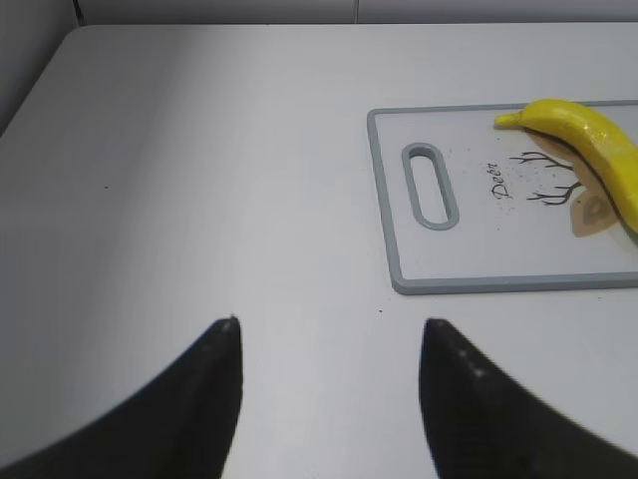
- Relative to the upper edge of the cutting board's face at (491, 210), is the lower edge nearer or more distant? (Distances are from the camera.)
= nearer
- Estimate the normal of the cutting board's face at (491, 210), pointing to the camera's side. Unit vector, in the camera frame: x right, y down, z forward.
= (-0.02, -0.61, -0.79)
